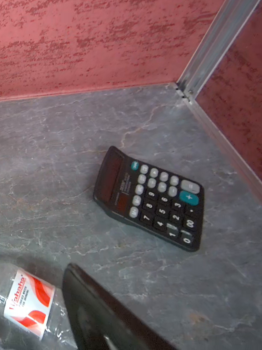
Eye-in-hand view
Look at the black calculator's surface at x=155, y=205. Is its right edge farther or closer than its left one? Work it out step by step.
Normal (right, down, forward): [0.42, -0.51, -0.75]
Result: Farther
